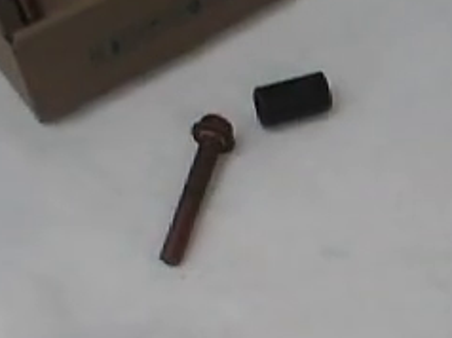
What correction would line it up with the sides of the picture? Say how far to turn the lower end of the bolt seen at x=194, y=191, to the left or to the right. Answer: turn it to the right by 19 deg
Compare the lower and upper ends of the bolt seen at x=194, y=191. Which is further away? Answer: the upper end
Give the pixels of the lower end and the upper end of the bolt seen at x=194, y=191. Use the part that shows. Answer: x=169, y=264 and x=221, y=116
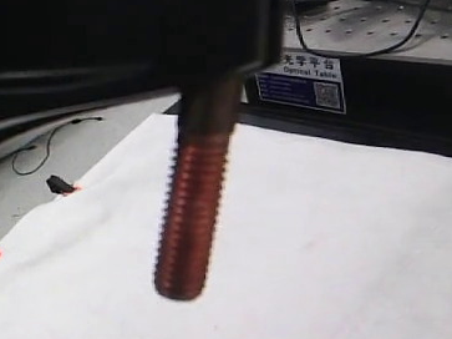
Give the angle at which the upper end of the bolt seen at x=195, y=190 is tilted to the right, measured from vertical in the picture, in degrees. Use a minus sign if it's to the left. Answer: 10
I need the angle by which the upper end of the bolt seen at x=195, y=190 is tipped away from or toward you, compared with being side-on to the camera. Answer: toward me by 17 deg
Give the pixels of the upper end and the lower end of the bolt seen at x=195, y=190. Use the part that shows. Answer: x=215, y=75 and x=176, y=299
